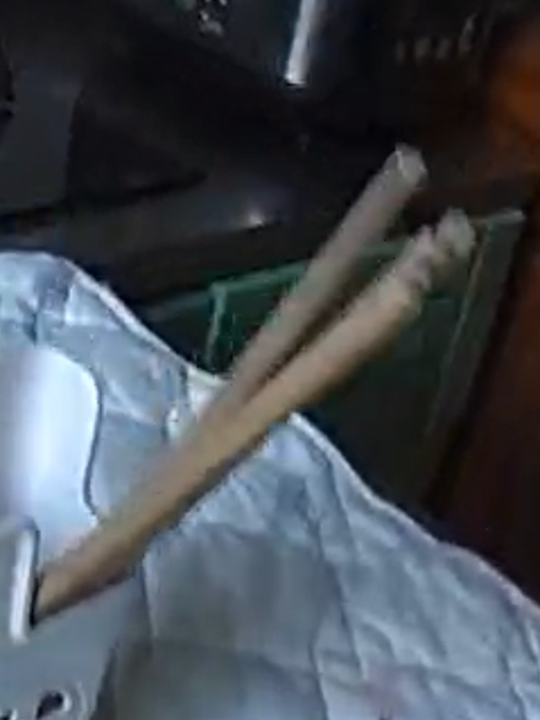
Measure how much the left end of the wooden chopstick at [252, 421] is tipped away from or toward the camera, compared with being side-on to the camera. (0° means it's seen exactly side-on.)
Away by 35°.
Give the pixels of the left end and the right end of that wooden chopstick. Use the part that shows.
[28, 612] and [473, 228]
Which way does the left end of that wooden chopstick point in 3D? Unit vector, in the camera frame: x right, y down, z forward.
(-0.64, 0.57, 0.52)
